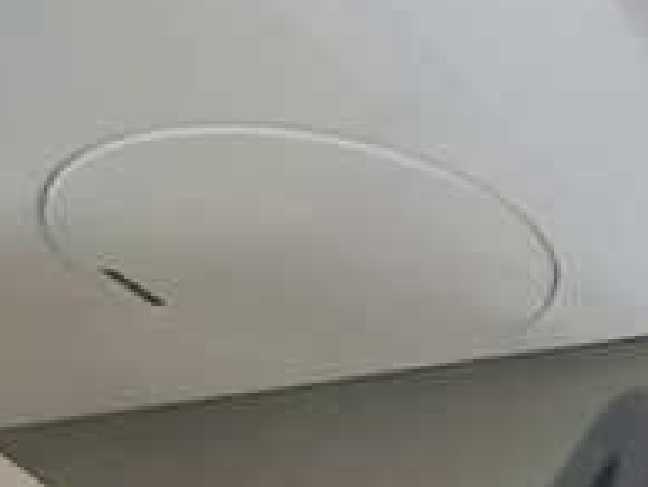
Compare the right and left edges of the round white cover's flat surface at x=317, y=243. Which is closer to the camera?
right
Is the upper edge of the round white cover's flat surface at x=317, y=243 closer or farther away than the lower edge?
closer
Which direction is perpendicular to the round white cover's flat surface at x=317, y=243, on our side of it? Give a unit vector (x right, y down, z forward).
[-0.16, 0.86, -0.48]
